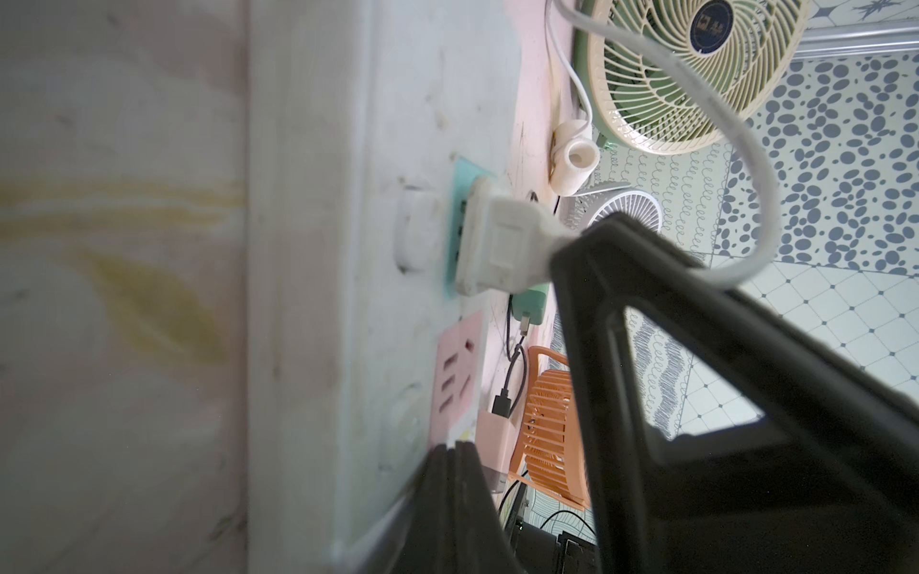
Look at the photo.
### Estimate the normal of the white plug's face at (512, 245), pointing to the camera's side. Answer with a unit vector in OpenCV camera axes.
x=-0.20, y=0.25, z=-0.95

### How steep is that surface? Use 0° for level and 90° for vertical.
75 deg

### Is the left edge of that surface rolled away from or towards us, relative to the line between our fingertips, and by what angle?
away from us by 12 deg

